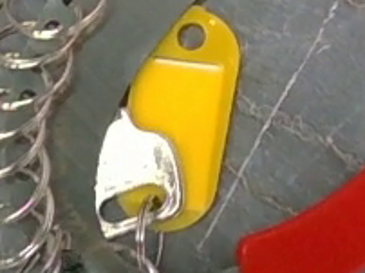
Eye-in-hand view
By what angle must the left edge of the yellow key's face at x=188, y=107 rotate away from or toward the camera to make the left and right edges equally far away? turn it 4° away from the camera
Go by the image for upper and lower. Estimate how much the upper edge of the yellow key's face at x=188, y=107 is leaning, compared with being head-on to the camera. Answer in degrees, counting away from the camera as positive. 7
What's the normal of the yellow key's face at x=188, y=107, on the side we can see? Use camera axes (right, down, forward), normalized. [0.07, -0.09, -0.99]
